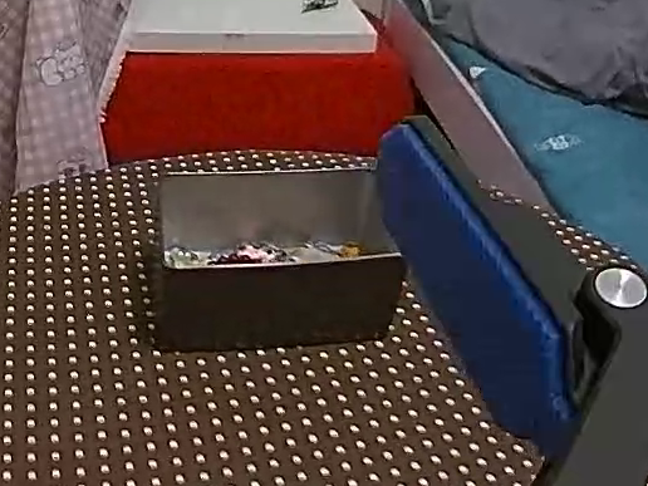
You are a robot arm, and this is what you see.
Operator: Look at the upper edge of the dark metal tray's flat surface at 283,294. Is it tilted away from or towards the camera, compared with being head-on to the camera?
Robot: towards
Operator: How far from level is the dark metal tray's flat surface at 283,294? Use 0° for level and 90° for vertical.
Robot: 90°
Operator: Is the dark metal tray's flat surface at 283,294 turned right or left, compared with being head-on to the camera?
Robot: right
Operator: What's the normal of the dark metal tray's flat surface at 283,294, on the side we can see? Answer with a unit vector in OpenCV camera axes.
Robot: (0.22, 0.62, -0.76)
